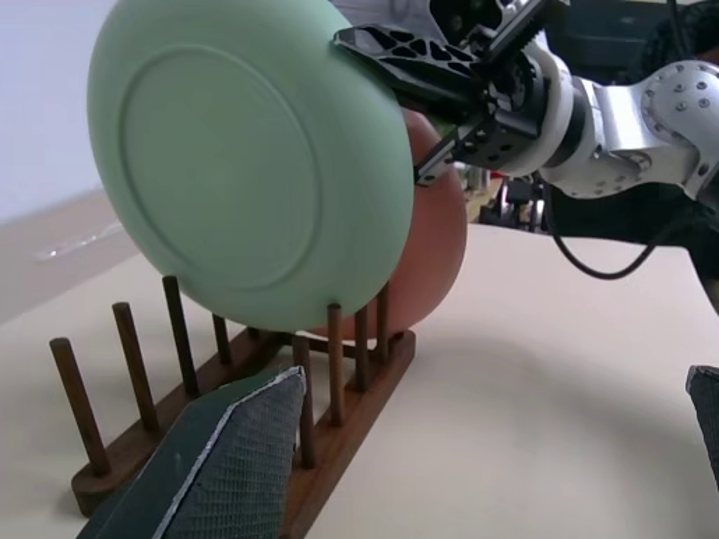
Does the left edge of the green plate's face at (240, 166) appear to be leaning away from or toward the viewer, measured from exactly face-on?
Away
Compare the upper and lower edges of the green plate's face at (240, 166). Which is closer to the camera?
Upper
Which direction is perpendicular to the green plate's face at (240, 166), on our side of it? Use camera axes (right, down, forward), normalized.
x=-0.42, y=0.36, z=-0.83
